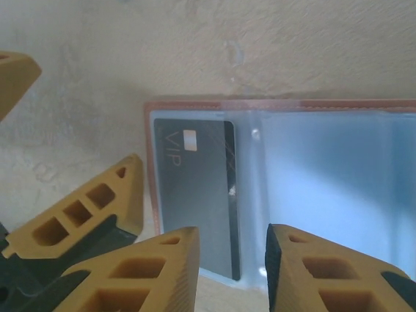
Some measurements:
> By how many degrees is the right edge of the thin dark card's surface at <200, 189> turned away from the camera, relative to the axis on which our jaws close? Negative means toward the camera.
-29
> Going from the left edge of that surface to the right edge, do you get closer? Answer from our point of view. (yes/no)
yes
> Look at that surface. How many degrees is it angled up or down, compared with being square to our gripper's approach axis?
up by 14°
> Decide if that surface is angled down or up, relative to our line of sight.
down
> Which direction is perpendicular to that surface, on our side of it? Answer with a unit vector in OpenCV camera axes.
(-0.57, 0.25, -0.78)
